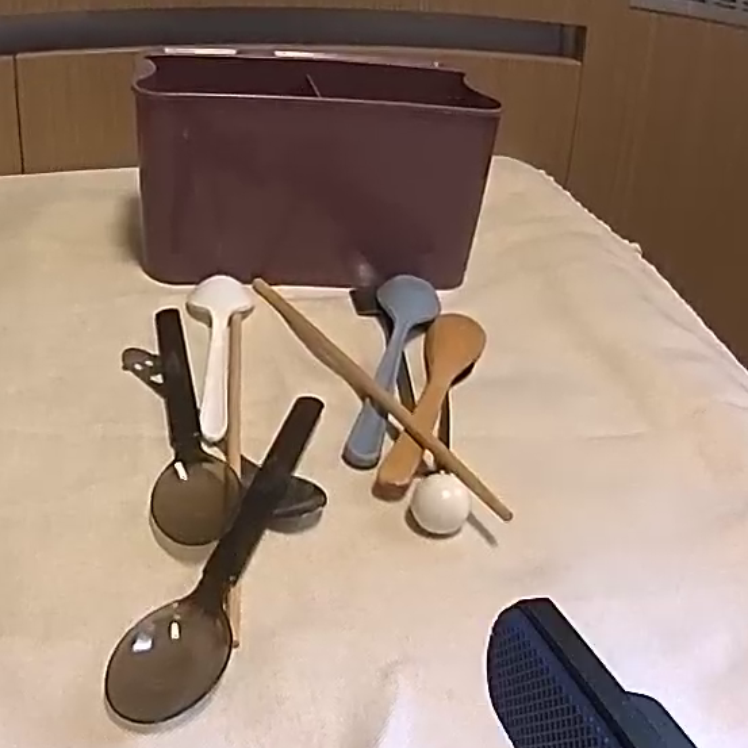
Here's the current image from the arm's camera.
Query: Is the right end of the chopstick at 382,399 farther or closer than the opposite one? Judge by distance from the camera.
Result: Closer.
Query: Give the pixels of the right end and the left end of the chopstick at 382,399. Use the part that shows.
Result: 511,519 and 250,282
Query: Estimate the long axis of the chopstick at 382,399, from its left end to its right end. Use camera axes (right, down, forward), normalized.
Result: x=0.57, y=0.50, z=-0.65
